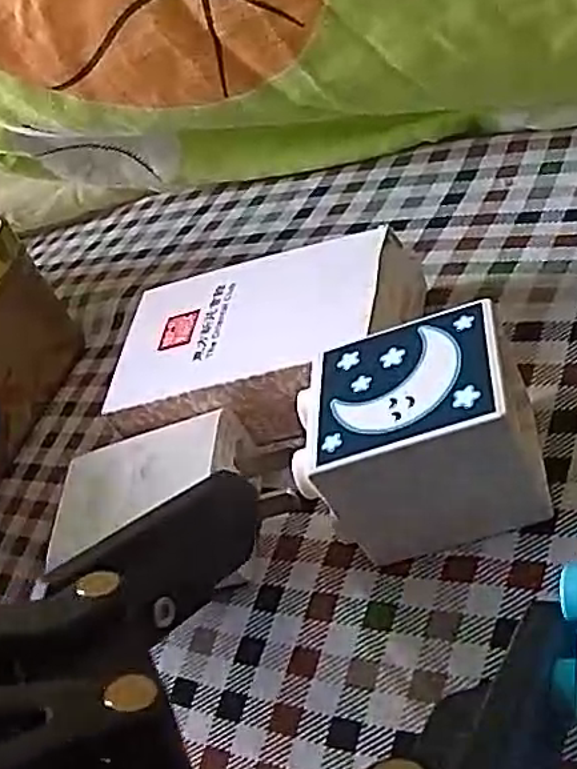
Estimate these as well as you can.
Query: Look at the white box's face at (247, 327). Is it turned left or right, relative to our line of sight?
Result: left
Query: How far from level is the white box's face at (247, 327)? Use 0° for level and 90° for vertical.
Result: 5 deg
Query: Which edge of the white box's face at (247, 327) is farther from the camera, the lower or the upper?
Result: upper
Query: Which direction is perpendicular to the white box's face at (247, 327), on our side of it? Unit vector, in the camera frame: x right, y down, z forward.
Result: (-0.49, -0.59, -0.65)
